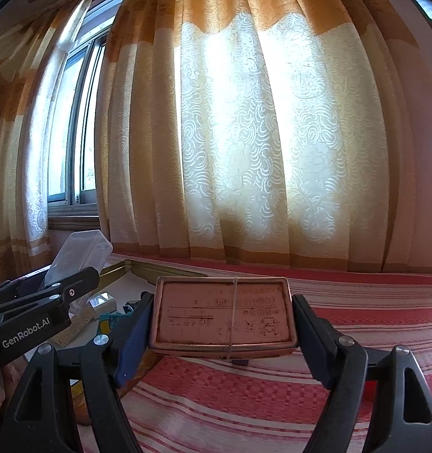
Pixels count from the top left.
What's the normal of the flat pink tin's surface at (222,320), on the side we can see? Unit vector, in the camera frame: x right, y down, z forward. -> (0.00, -0.70, -0.72)
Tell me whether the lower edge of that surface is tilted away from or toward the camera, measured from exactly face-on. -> Toward.
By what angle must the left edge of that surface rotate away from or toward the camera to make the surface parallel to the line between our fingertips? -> Turn it away from the camera by 1 degree.
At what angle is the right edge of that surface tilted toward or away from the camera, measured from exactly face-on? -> Away by 1 degree.
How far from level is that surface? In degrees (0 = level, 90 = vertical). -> 35 degrees.
